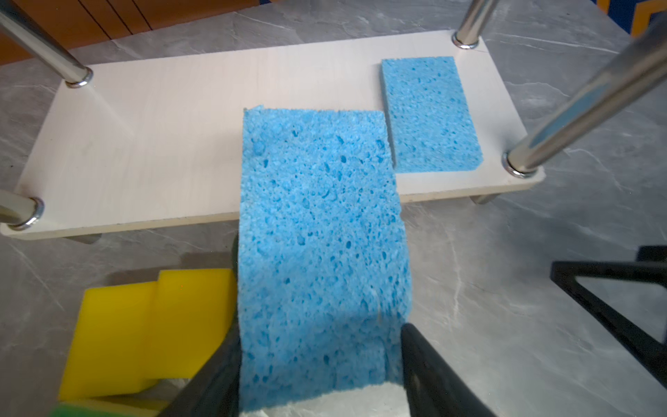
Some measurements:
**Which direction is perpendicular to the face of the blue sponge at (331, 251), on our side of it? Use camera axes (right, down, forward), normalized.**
(0.12, -0.34, -0.93)

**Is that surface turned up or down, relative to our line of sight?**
Up

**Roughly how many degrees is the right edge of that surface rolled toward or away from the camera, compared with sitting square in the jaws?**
Away from the camera by 4°

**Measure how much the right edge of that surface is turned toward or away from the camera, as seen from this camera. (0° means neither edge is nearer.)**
Away from the camera by 7°

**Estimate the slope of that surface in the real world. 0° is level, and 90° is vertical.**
7°

